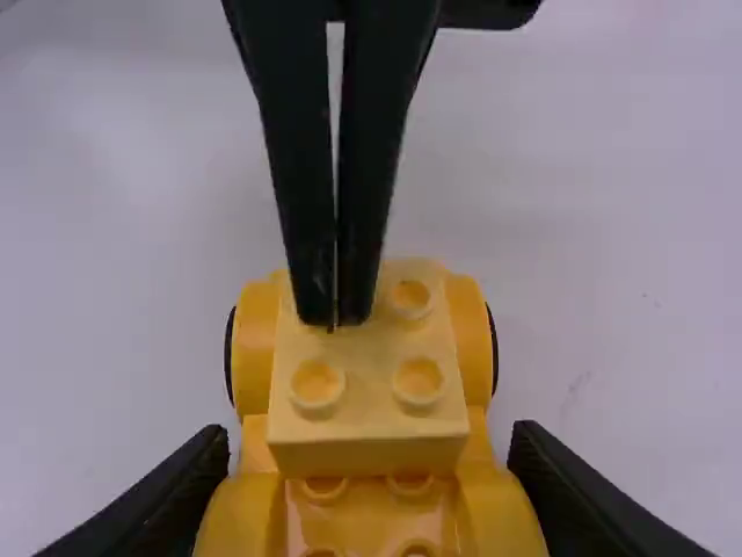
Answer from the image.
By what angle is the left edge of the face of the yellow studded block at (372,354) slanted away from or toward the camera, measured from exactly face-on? 0 deg
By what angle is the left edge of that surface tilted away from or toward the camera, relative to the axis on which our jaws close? Toward the camera by 1 deg
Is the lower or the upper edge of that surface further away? The upper edge
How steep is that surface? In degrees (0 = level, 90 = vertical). 4 deg
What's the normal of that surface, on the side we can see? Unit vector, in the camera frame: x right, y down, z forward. x=0.00, y=-0.59, z=-0.81
